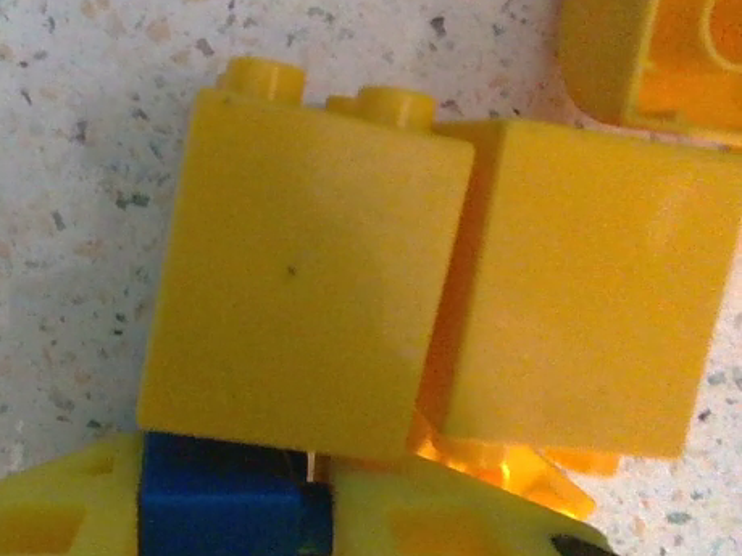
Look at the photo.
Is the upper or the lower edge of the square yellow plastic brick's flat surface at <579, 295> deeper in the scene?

The lower edge.

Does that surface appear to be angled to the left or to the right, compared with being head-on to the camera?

To the right.

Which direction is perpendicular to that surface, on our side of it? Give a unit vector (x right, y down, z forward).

x=0.29, y=0.20, z=-0.93

